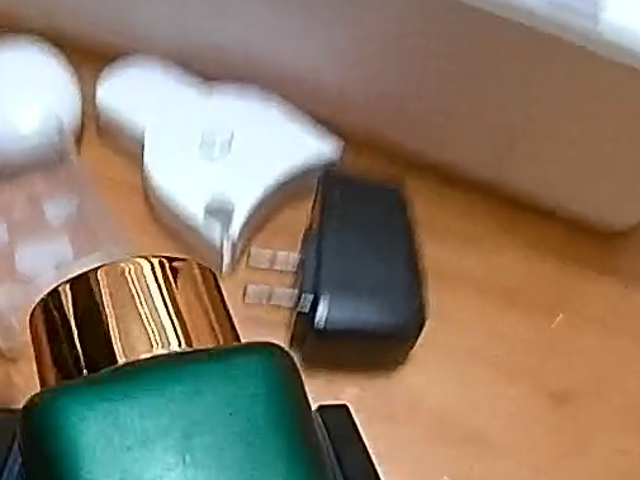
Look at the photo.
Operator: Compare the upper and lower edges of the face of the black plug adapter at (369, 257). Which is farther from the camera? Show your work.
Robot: Normal (right, down, forward): x=0.13, y=-0.55, z=-0.82
Result: upper
